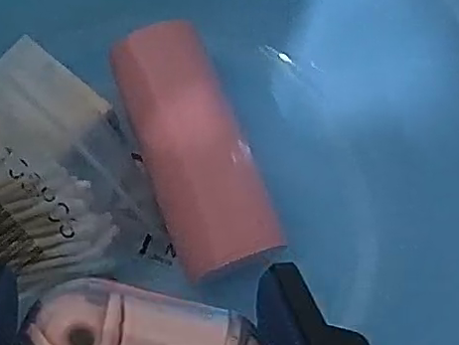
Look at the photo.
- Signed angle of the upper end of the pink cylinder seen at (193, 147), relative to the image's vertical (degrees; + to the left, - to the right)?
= 18
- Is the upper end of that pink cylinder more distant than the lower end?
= Yep
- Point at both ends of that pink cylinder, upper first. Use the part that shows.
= (153, 24) and (232, 270)
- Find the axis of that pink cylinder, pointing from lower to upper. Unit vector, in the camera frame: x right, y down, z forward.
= x=-0.31, y=-0.92, z=0.25
